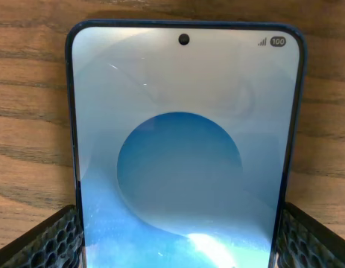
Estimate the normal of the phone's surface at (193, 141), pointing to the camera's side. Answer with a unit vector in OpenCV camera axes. x=-0.03, y=0.26, z=-0.96
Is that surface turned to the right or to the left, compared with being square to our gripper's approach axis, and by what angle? to the left by 2 deg
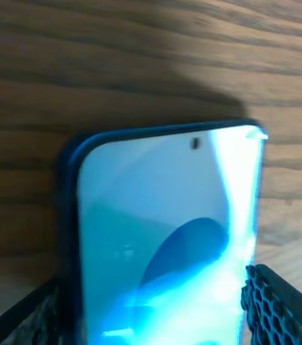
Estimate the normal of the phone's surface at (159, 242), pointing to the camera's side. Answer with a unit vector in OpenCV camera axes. x=0.44, y=0.18, z=-0.88
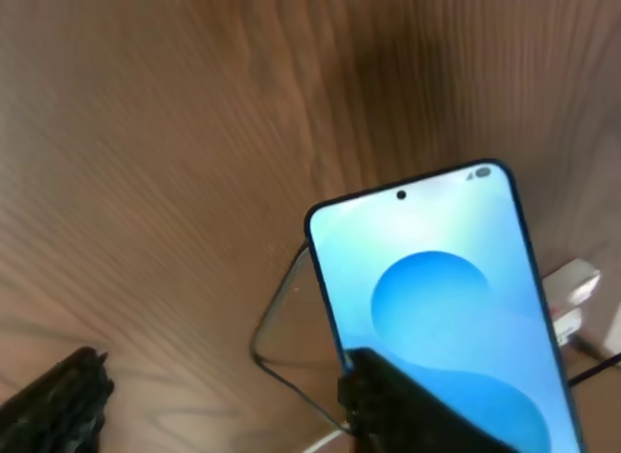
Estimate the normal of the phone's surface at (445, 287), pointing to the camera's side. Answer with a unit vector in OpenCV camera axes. x=-0.04, y=0.10, z=-0.99
